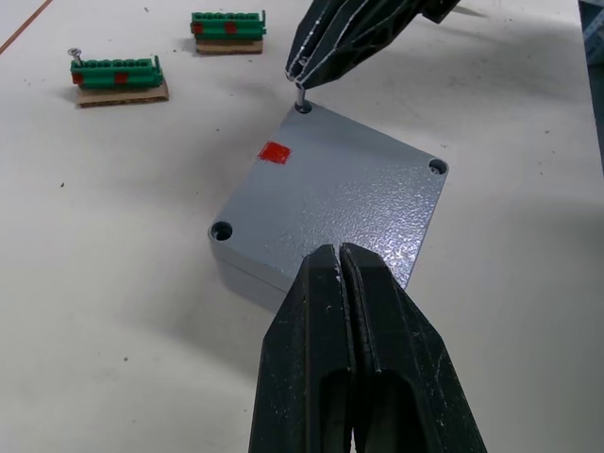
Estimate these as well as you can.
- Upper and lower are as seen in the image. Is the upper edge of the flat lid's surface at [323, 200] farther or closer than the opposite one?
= farther
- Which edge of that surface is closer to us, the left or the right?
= the left edge
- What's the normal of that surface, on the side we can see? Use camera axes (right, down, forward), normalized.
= x=0.10, y=-0.44, z=-0.89
